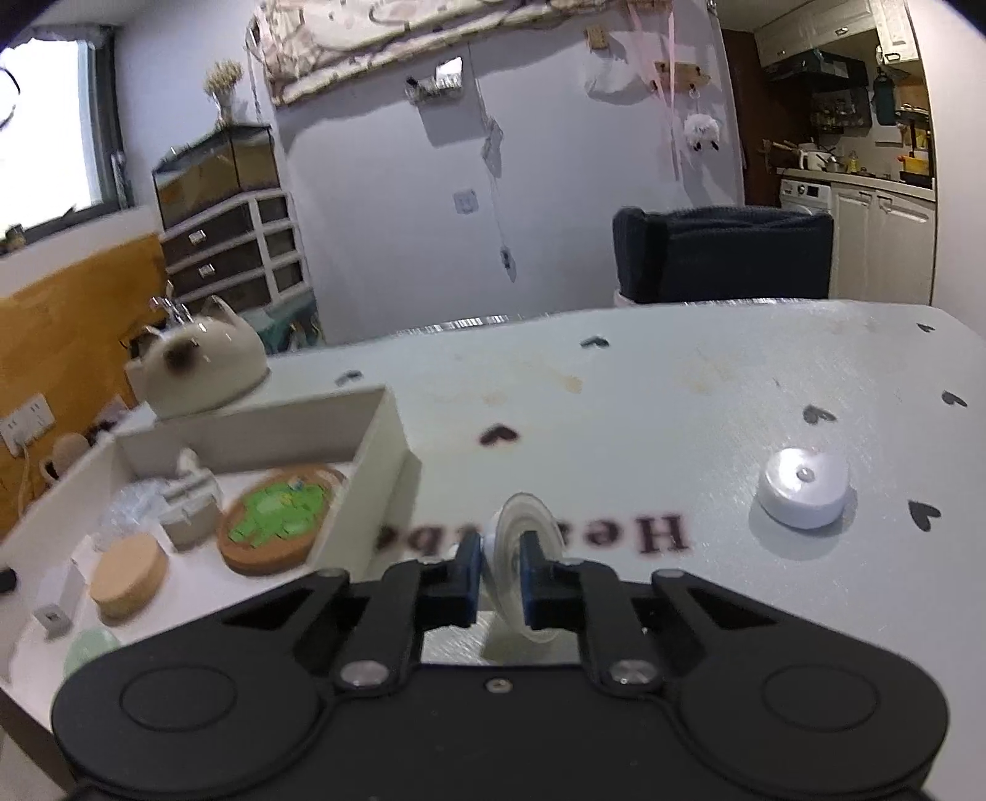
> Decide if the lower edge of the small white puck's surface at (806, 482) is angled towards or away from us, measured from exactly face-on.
Towards
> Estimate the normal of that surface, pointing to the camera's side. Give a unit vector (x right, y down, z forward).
[-0.17, -0.86, -0.48]
